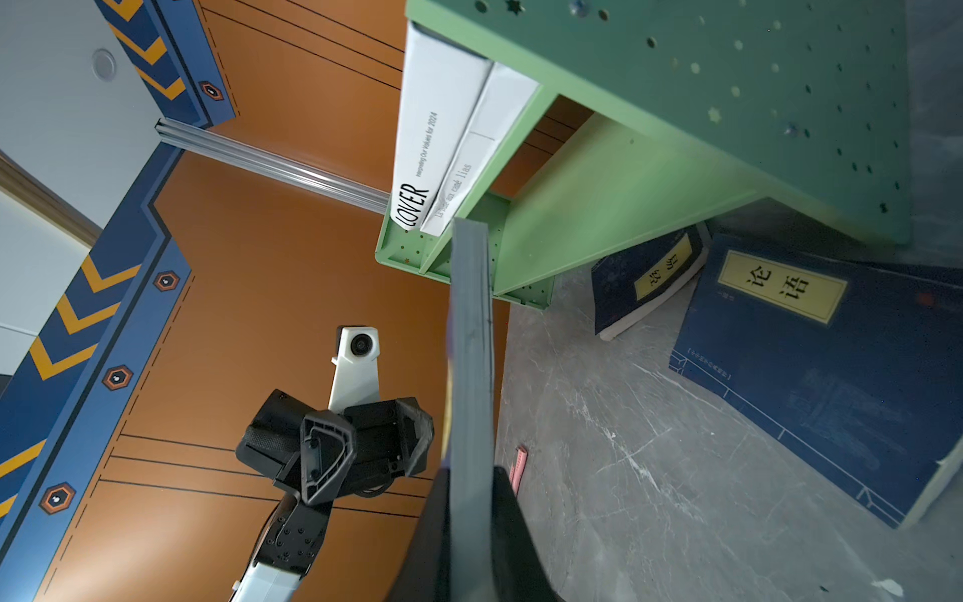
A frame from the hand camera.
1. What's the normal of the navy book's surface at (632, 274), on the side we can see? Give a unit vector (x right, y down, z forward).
[-0.90, -0.35, -0.26]
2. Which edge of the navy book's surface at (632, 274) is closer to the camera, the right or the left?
right
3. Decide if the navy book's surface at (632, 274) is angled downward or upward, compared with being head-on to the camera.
up
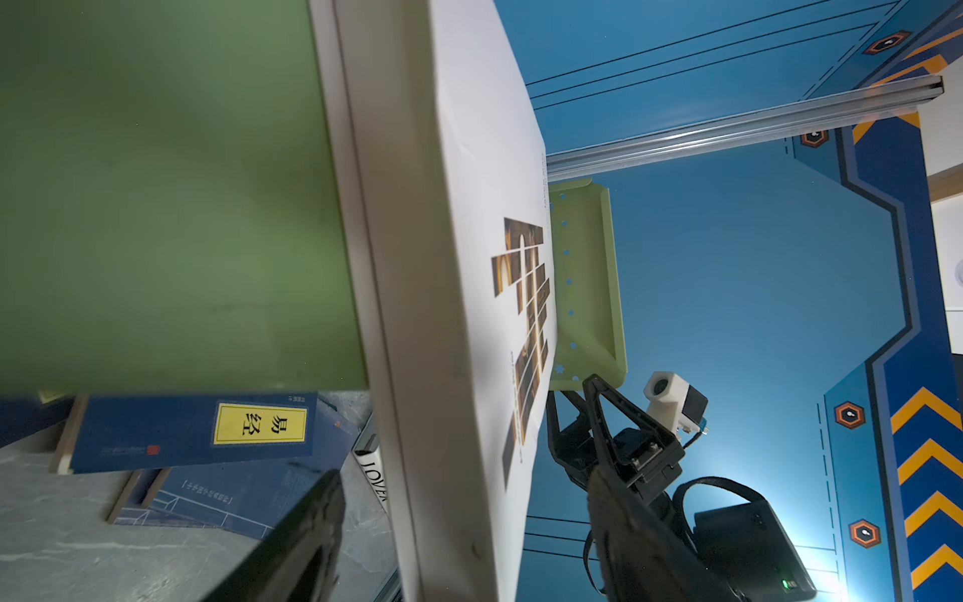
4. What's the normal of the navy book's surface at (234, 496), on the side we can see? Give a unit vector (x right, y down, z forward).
[0.95, -0.02, -0.31]
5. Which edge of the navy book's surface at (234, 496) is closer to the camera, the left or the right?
left
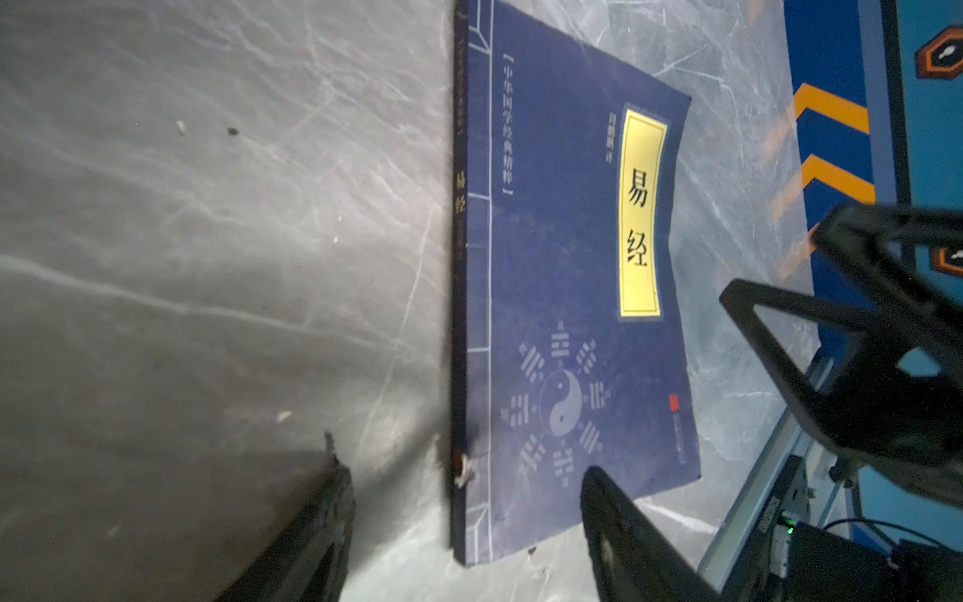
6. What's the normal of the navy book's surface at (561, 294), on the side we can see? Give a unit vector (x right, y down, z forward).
[0.55, -0.01, -0.84]
